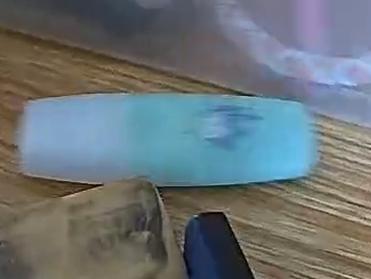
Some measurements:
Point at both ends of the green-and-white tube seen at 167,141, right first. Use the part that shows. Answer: 318,140 and 15,139
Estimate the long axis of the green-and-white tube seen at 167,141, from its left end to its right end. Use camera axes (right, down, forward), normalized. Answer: [1.00, 0.00, 0.08]
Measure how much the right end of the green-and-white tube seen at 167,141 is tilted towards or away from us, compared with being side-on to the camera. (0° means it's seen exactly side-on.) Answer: 3 degrees away from us
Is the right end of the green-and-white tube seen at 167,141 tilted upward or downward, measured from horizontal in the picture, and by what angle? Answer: 0 degrees
